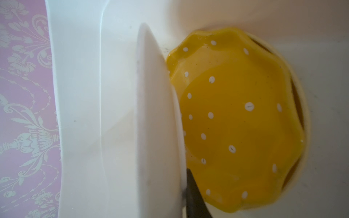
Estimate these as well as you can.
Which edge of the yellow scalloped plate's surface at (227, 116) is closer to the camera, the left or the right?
Right.
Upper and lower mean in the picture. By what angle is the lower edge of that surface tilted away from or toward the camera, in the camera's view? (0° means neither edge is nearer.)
Away by 8 deg.
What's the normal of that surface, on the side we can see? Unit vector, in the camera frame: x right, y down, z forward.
[-0.78, 0.08, -0.62]
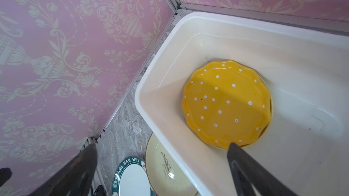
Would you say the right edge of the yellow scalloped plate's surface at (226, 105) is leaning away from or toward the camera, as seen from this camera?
Toward.
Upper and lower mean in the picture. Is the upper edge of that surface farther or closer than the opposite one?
Farther.
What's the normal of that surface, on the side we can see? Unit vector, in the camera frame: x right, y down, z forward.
[-0.47, -0.22, -0.86]
